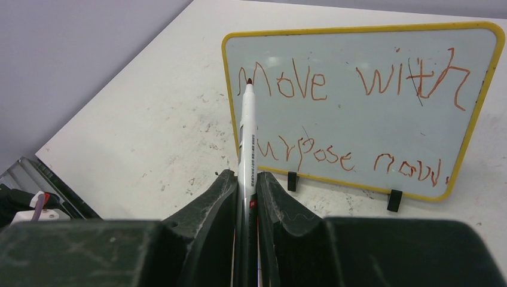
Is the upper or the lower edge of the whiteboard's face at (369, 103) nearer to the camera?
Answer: The upper edge.
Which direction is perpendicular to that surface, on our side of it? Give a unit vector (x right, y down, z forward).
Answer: (-0.43, 0.48, -0.76)
